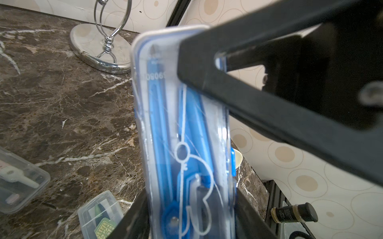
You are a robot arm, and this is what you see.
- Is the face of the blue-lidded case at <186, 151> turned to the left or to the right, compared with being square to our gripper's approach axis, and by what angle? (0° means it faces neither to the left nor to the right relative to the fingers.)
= 1 degree left
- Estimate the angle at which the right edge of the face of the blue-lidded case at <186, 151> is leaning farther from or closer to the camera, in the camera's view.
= 2 degrees closer
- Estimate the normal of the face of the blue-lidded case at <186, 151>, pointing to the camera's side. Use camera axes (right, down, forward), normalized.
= [0.00, 0.02, -1.00]
